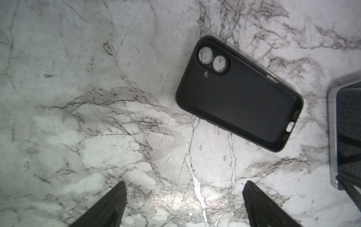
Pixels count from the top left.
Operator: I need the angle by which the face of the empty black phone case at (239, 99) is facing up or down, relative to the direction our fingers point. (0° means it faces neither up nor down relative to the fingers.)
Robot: up by 18 degrees
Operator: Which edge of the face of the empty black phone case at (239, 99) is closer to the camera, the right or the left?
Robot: left
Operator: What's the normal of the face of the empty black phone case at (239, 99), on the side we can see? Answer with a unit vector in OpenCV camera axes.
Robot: (0.14, 0.13, -0.98)
